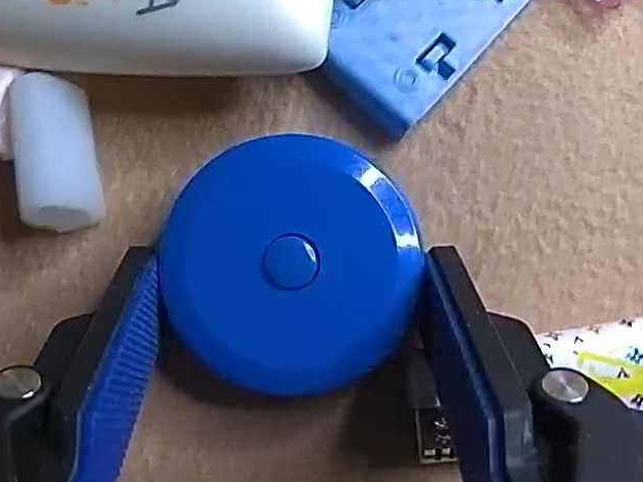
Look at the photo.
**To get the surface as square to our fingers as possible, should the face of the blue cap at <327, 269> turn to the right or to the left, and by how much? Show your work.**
Normal (right, down, forward): [-0.07, -0.05, -1.00]
Fingers: [-0.05, -0.47, 0.88]
Result: Turn it right by 8 degrees

